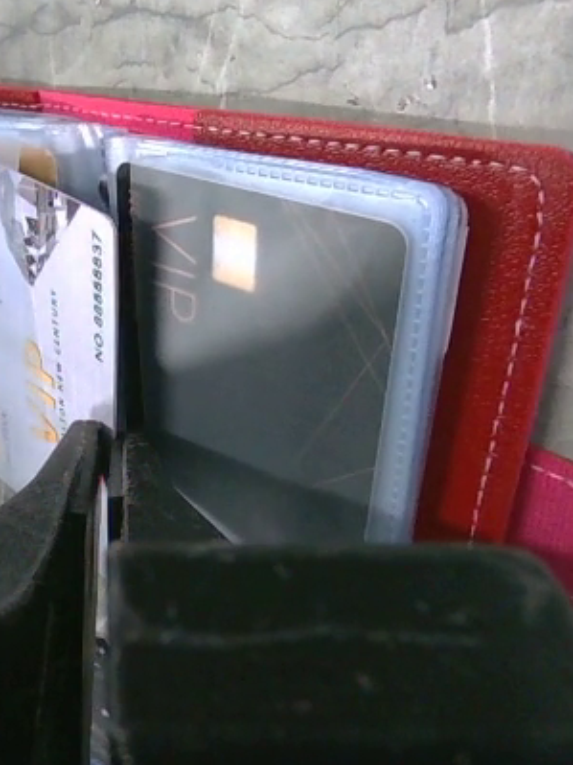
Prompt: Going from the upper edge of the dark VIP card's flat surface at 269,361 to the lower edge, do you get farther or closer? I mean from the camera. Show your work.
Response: Normal (right, down, forward): (-0.57, 0.36, -0.74)
Result: farther

